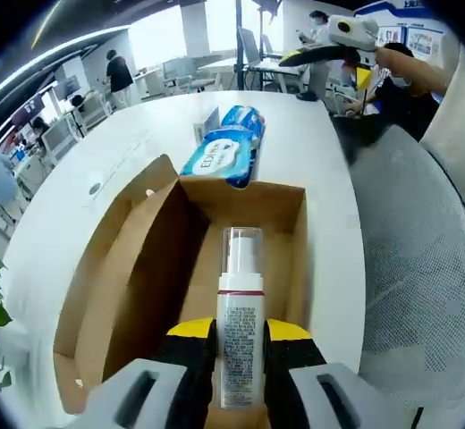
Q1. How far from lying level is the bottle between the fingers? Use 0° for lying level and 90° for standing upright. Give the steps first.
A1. Ends: lower (241, 409); upper (239, 227)
Axis, upper to lower (right, down, forward): (-0.01, 0.88, -0.47)
Up: (-0.09, -0.61, -0.79)
Result: 9 deg

